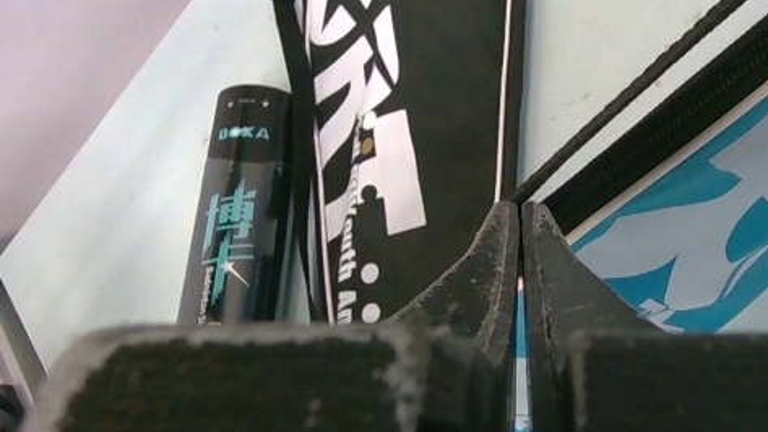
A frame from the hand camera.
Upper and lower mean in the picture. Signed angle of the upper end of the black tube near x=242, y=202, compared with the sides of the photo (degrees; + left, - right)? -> -7
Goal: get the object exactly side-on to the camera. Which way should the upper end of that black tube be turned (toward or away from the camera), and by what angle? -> Turn it toward the camera by 21 degrees.
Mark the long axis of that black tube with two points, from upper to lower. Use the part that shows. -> x=256, y=85 and x=228, y=324
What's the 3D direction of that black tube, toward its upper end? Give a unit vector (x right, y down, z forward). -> x=0.01, y=-0.94, z=0.33
